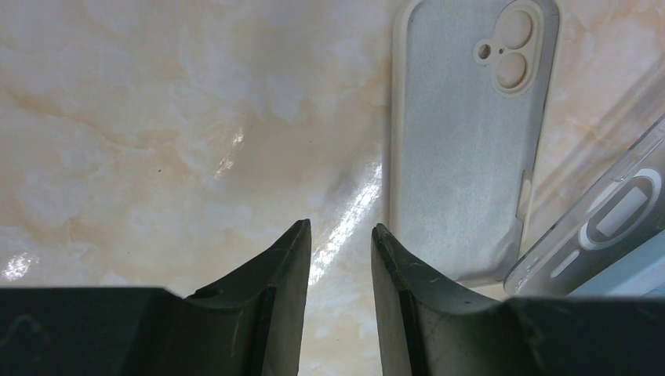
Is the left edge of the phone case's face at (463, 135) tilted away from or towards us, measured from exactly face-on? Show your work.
Normal (right, down, forward): (0.12, 0.35, -0.93)
Result: Towards
